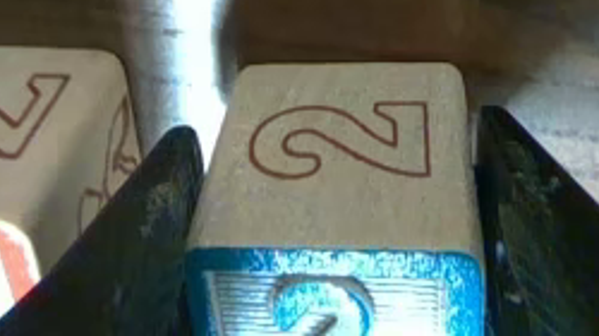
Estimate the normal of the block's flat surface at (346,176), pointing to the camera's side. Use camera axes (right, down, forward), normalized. [-0.07, -0.68, -0.73]
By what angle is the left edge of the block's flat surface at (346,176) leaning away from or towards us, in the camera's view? away by 3°
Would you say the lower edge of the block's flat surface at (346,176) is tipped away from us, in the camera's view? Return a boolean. false
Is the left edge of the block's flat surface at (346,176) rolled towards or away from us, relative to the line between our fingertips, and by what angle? away by 4°
